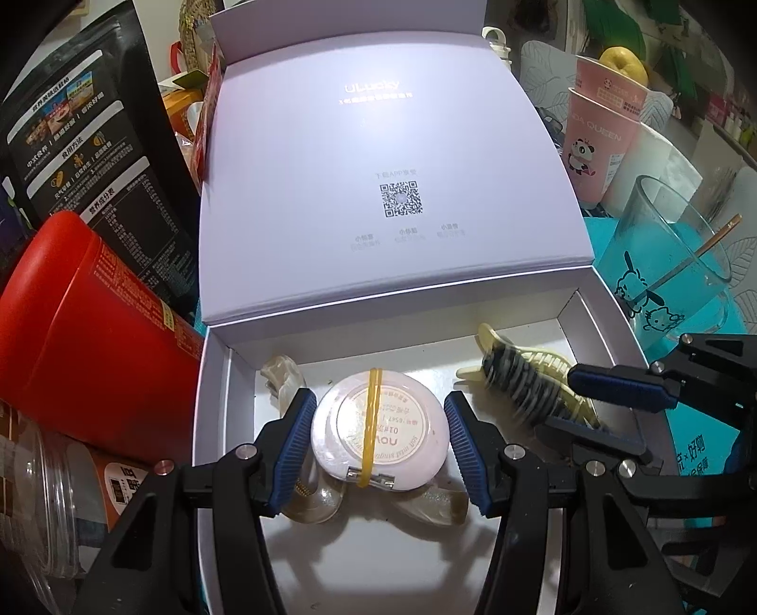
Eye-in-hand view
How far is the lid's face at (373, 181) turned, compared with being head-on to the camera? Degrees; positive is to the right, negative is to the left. -1
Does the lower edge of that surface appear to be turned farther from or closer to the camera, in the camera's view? Closer to the camera.
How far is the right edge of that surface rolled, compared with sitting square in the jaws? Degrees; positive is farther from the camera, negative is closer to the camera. -1
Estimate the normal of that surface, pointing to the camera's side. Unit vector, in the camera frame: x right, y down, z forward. x=0.00, y=-0.11, z=-0.99
